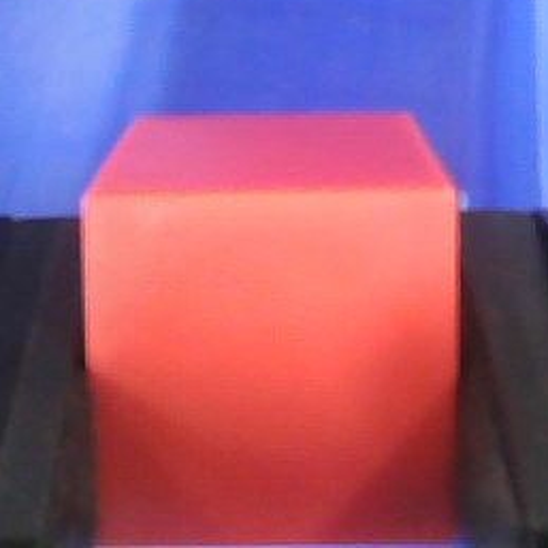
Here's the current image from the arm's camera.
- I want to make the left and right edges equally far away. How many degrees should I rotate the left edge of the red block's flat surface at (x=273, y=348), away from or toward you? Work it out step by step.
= Normal (right, down, forward): x=0.03, y=0.40, z=-0.91
Result: turn it away from me by 2°
